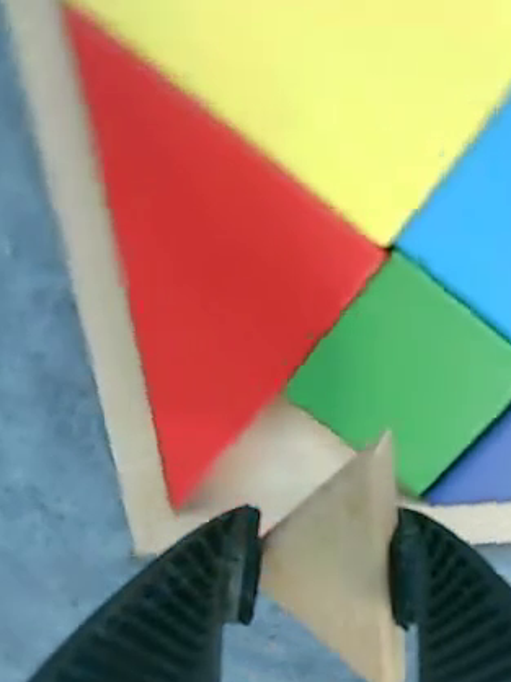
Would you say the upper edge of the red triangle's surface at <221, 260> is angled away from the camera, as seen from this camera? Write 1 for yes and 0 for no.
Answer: 0
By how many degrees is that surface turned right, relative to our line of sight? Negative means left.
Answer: -15
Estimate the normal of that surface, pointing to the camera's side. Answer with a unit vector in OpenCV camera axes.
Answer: [-0.22, 0.26, -0.94]
